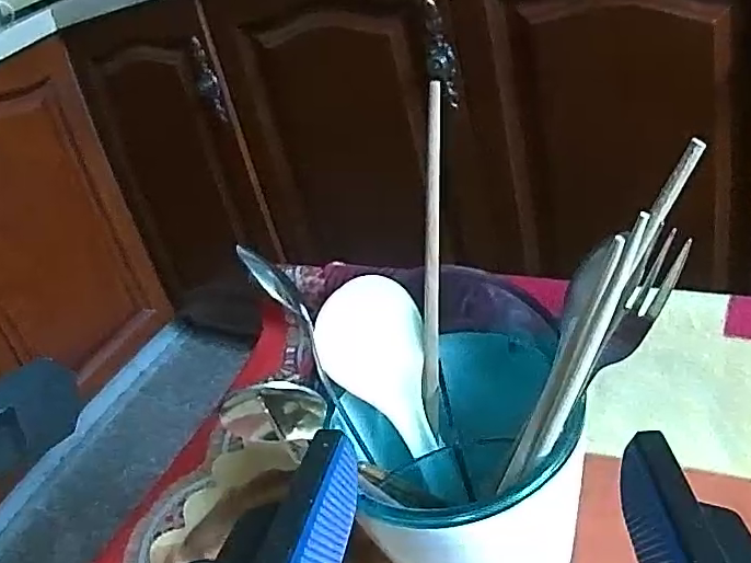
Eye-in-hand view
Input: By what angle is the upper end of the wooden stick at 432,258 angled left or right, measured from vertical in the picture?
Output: 1° right.
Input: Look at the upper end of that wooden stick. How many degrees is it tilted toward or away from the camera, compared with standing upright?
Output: 29° away from the camera.
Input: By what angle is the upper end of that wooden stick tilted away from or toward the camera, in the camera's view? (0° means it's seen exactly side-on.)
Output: 3° toward the camera.
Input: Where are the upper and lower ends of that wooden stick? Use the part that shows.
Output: 436,80 and 430,437
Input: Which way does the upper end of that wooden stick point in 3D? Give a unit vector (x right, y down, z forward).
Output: [0.01, -1.00, -0.08]
